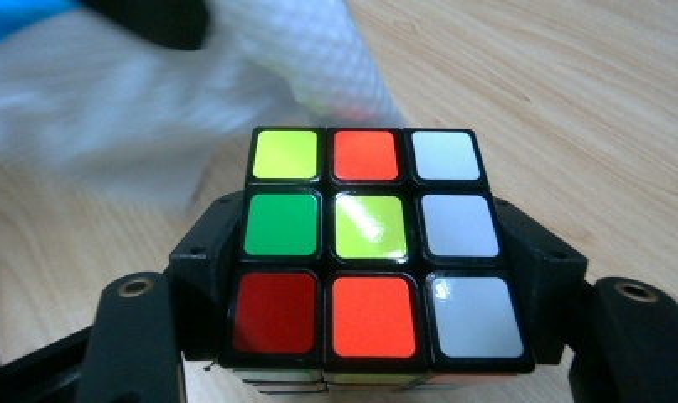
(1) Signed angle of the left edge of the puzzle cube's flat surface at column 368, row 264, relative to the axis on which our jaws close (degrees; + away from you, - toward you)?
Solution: 1
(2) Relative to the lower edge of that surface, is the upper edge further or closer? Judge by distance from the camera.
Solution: Further.
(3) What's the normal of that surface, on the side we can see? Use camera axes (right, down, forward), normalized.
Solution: (0.03, -0.53, -0.85)
